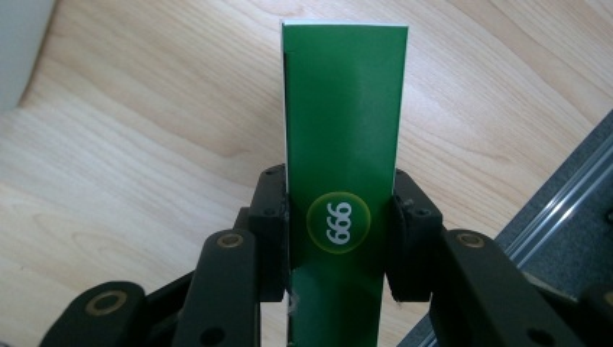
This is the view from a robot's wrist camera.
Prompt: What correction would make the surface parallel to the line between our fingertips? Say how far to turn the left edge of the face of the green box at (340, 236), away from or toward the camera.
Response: 0 degrees

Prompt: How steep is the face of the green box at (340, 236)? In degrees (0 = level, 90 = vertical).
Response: 3 degrees

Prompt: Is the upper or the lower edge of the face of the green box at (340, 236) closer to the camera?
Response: the upper edge

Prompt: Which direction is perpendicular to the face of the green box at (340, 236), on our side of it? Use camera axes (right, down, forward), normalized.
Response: x=0.01, y=0.24, z=-0.97

